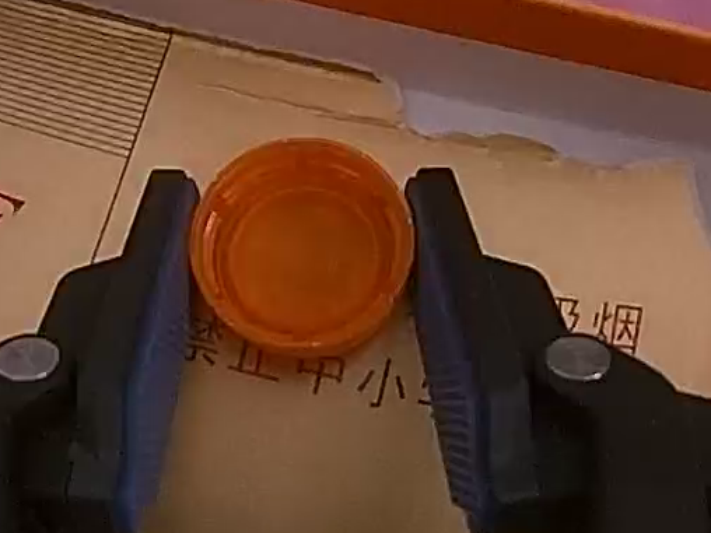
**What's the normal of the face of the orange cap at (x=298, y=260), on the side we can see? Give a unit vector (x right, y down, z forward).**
x=0.00, y=-0.04, z=-1.00

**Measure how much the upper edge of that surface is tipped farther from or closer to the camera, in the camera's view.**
Farther by 3 degrees.

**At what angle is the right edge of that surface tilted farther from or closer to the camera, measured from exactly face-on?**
Closer by 3 degrees.

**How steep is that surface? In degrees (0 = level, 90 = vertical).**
9 degrees.

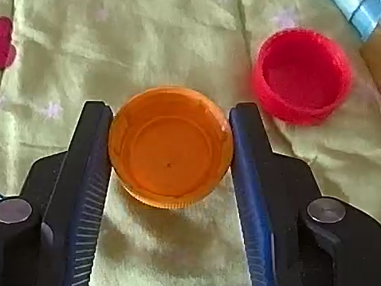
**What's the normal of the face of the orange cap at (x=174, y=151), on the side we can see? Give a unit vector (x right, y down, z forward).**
x=0.14, y=0.03, z=-0.99

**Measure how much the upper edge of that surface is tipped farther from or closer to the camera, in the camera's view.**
Closer by 3 degrees.

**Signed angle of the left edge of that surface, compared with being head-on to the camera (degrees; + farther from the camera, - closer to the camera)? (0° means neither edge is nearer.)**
-6

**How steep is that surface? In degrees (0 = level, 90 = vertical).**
24 degrees.

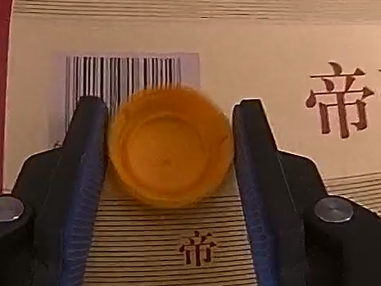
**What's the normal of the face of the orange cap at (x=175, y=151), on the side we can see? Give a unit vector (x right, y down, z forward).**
x=0.10, y=0.14, z=-0.98

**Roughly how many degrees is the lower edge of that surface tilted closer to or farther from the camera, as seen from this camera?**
Farther by 9 degrees.

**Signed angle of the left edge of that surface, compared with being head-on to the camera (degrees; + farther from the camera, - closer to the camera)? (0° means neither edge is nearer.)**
-4

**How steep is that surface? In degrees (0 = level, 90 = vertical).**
21 degrees.

